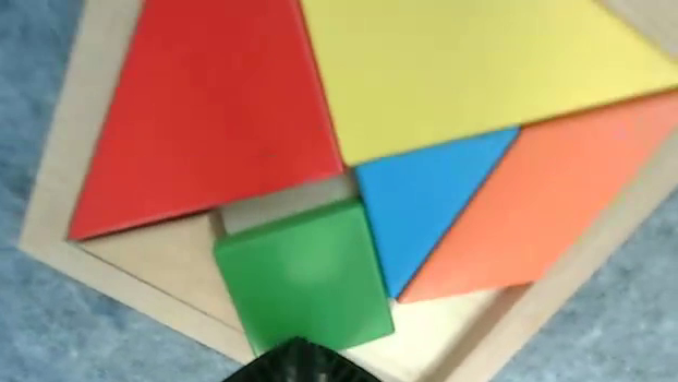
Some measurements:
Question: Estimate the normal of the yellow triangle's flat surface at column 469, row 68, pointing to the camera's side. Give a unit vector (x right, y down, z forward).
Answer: [-0.08, 0.28, -0.96]

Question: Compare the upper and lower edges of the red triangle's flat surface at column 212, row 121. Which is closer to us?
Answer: the upper edge

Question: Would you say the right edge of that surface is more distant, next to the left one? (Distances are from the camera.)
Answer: no

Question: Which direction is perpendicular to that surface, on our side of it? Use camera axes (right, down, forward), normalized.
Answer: [-0.10, 0.29, -0.95]

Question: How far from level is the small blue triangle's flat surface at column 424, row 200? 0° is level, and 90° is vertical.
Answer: 2°

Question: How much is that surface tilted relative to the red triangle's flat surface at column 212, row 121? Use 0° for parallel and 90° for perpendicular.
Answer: 3°

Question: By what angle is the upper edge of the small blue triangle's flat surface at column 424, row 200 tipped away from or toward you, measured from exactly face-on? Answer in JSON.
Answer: {"direction": "toward", "degrees": 22}

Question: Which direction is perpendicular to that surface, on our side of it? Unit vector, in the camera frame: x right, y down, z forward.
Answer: [-0.09, 0.35, -0.93]

